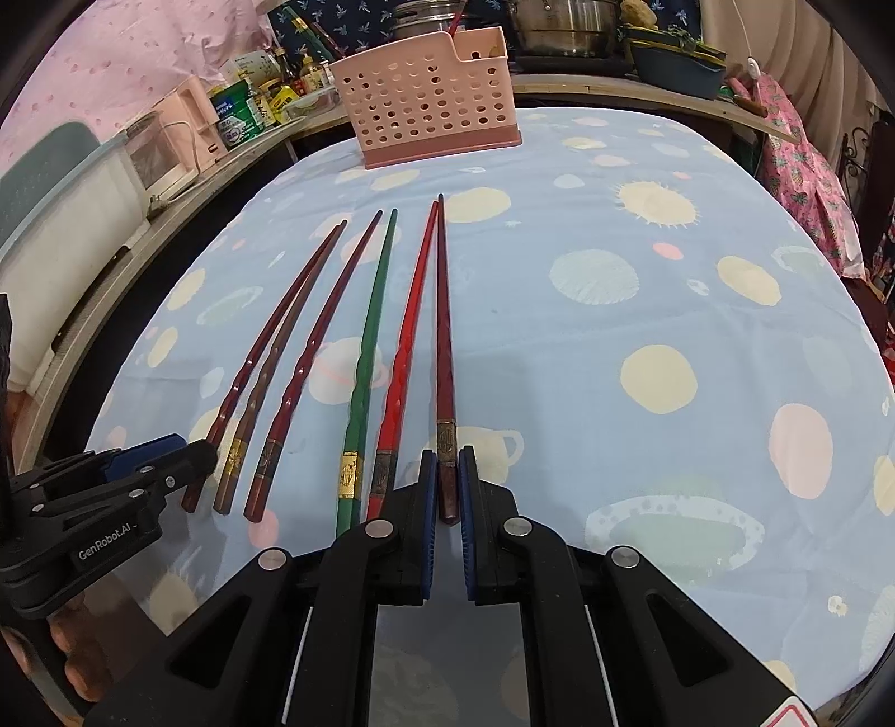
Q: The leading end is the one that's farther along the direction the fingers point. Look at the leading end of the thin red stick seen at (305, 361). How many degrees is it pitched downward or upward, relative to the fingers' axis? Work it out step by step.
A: Ends: upper (381, 210); lower (250, 521)
Axis, lower to upper (right, down, forward): [0.14, -0.81, 0.57]
Fingers: [0.00, -0.22, 0.98]
Result: Upward by 42 degrees
